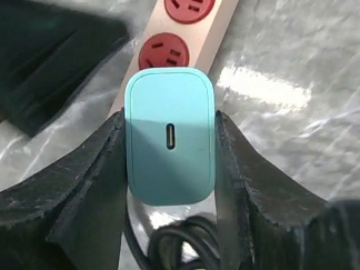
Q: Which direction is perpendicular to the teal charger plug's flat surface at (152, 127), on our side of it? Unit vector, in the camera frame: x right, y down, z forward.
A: [0.02, 0.18, -0.98]
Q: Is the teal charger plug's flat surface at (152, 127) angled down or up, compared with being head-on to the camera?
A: Down
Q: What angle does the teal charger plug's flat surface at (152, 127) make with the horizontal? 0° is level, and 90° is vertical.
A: 26°
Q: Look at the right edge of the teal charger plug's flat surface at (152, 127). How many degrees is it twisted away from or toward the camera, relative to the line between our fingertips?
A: 3° away from the camera
